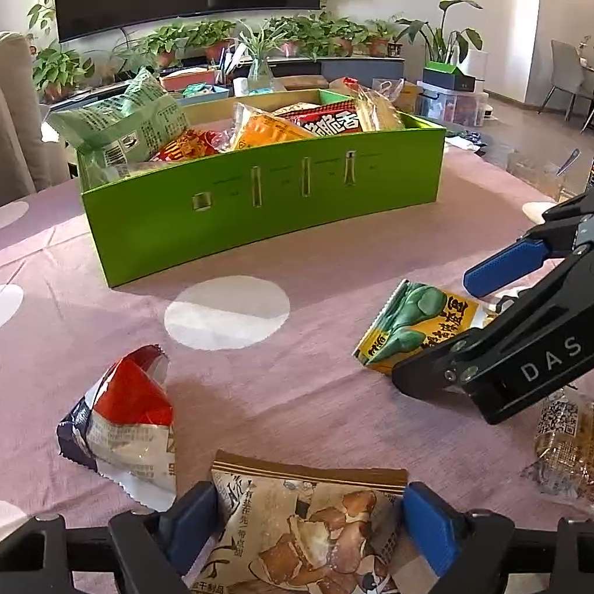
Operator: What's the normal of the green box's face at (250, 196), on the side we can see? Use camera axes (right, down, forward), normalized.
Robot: x=0.46, y=0.51, z=-0.73
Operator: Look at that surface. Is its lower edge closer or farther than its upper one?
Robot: farther
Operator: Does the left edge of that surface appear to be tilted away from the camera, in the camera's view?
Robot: no
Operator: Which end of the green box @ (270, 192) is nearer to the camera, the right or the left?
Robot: left
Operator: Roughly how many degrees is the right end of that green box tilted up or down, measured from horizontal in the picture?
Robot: 14 deg up
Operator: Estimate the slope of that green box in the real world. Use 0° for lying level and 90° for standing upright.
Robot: 2 deg
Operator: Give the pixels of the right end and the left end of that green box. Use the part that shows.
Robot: (450, 161) and (95, 247)
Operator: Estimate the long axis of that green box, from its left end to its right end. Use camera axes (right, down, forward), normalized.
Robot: x=0.89, y=-0.30, z=0.35
